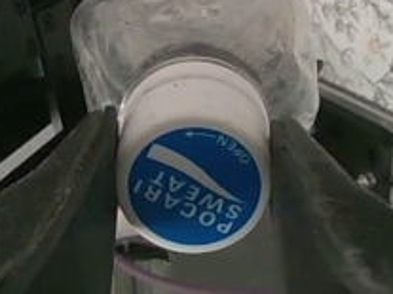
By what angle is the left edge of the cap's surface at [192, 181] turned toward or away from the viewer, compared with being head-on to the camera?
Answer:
away by 1 degree
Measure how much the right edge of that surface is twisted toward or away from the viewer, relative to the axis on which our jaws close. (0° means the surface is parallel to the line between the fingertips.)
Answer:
0 degrees
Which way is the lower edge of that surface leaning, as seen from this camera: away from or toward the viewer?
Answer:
away
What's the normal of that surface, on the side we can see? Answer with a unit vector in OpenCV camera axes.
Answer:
(-0.02, 0.41, -0.91)
